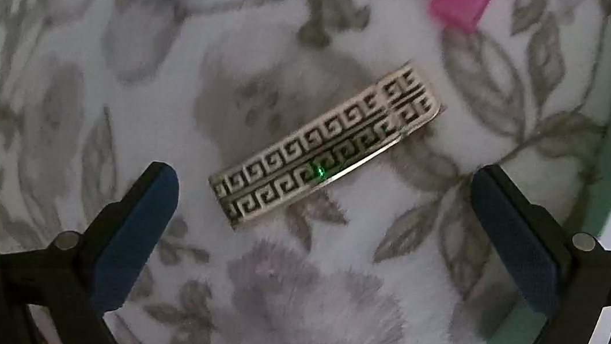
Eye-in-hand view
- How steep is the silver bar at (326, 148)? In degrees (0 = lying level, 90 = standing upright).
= 9°.
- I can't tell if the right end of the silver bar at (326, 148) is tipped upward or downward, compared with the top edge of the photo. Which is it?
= Upward.
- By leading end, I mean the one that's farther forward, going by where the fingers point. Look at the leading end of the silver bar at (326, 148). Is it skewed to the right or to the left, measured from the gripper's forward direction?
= To the right.
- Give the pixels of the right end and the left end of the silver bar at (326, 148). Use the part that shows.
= (429, 84) and (220, 206)
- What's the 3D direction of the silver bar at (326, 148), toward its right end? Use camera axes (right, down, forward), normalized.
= x=0.86, y=-0.50, z=0.00
